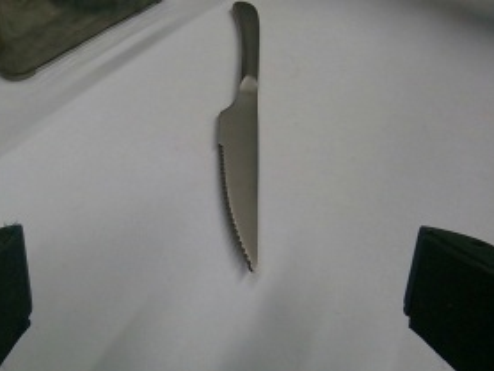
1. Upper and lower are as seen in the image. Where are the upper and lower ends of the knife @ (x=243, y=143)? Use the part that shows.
(x=250, y=1) and (x=236, y=270)
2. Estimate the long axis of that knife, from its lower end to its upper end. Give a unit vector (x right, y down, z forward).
(0.03, -0.74, 0.67)
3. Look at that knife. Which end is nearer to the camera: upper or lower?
lower
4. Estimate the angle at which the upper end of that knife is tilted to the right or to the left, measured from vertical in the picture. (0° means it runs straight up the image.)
right by 3°
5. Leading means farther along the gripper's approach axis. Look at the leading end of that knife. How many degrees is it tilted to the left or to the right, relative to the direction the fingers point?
right by 9°
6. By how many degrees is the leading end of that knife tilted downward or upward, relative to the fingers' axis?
up by 35°
